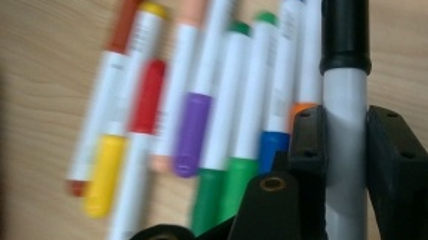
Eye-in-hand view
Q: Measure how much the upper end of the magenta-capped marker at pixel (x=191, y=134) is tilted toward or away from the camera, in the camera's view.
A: Away by 6°.
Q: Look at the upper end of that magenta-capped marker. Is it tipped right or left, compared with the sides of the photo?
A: Right.
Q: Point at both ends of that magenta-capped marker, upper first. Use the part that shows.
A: (x=200, y=93) and (x=182, y=177)
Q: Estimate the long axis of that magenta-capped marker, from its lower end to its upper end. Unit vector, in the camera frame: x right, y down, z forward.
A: [0.18, -0.97, 0.16]
